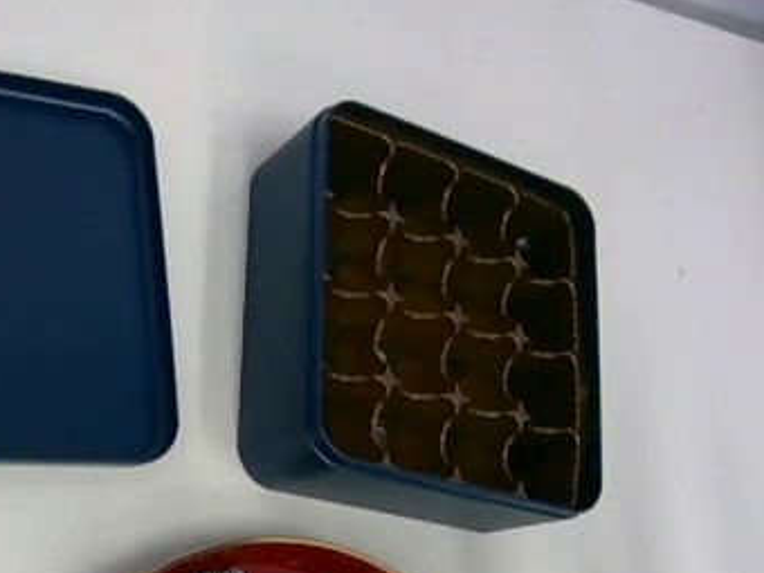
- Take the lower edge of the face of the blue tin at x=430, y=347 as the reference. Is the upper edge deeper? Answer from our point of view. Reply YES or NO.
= YES
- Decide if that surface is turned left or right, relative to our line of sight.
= Right.
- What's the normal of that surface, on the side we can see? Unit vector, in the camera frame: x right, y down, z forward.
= (0.64, -0.35, -0.68)
